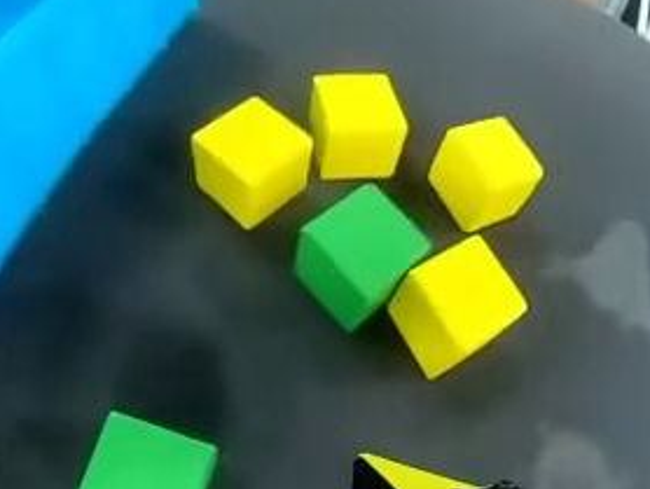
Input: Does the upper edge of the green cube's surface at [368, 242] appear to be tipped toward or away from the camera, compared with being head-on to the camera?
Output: away from the camera
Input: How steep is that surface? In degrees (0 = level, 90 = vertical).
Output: 3 degrees
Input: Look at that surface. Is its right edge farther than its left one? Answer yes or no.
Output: yes
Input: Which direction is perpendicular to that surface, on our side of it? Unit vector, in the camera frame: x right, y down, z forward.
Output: x=0.15, y=-0.45, z=-0.88
